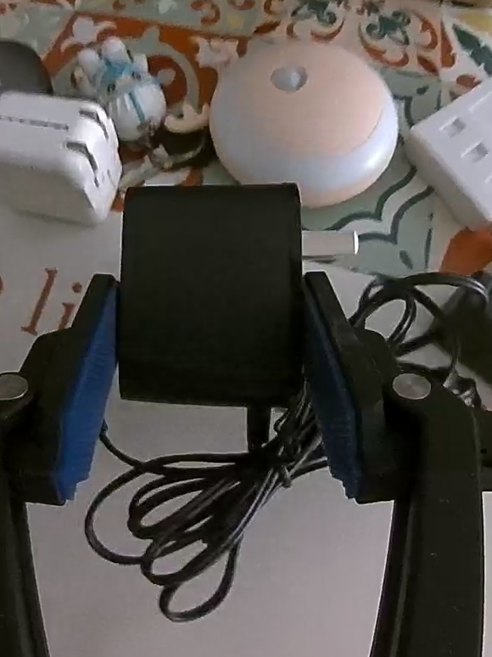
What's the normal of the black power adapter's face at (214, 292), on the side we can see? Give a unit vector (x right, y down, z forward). (0.02, -0.13, -0.99)
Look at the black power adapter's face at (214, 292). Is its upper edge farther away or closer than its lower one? Farther away
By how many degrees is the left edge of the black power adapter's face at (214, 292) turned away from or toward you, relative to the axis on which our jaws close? Away by 3°
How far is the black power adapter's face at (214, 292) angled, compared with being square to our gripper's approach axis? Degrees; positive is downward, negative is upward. -42
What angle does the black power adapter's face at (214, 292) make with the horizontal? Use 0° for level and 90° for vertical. 5°
